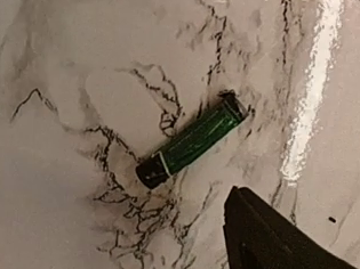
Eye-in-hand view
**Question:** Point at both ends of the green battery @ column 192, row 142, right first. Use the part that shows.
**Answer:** column 241, row 101 and column 142, row 181

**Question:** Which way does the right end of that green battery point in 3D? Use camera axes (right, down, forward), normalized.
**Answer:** [0.77, -0.62, -0.15]

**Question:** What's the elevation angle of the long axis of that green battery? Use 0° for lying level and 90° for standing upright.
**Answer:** 3°

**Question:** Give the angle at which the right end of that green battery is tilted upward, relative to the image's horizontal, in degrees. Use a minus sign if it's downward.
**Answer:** 39

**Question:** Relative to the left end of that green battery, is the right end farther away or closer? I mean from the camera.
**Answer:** Closer

